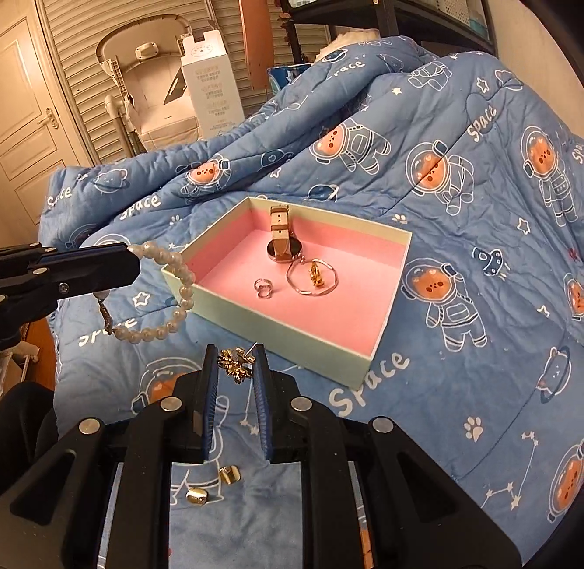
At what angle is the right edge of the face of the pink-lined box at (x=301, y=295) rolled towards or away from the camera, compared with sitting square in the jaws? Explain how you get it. Normal (right, down, forward): (-0.06, -0.68, -0.73)
Line between the fingertips: (0.98, 0.00, 0.22)
Result: Towards the camera by 13 degrees
